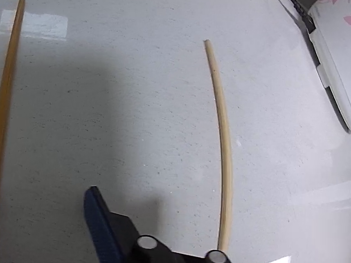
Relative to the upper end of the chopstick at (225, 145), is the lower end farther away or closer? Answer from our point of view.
closer
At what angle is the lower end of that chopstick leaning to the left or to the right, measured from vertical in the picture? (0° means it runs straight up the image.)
right by 4°
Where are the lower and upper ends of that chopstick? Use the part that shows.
(222, 251) and (206, 40)
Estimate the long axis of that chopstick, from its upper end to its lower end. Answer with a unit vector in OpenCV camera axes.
[0.06, 0.95, -0.29]
